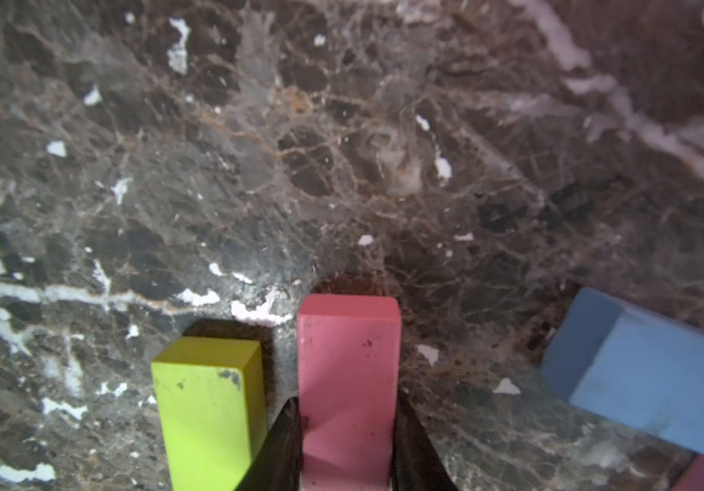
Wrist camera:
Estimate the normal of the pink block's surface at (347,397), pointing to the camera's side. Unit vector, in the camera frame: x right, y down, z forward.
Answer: (-0.03, 0.21, -0.98)
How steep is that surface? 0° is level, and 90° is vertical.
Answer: 2°
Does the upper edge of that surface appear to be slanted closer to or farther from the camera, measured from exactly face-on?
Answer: closer to the camera
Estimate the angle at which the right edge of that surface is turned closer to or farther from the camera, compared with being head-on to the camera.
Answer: 3° closer to the camera
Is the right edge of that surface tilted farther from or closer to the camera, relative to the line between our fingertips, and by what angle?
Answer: 3° closer to the camera
